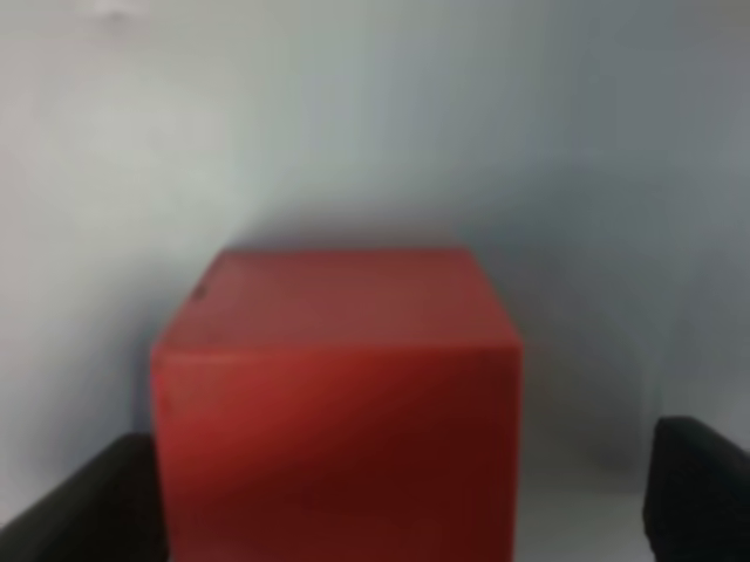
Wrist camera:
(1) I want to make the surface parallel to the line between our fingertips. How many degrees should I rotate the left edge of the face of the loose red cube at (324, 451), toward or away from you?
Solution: 0°
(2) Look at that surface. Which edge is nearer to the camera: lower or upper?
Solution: upper
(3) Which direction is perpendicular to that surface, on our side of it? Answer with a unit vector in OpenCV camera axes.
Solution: (0.01, 0.27, -0.96)
